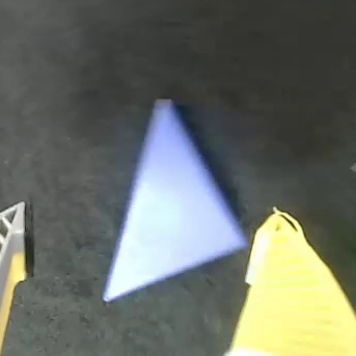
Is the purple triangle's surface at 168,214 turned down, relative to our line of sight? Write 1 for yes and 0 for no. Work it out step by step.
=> Normal (right, down, forward): [-0.08, 0.29, -0.95]
Result: 1
